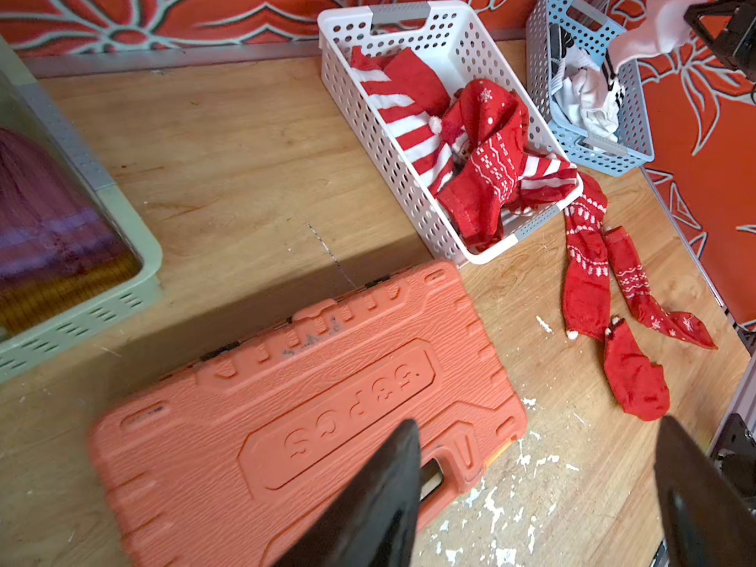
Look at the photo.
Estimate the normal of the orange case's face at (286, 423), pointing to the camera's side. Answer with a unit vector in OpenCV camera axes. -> (0.18, -0.25, -0.95)
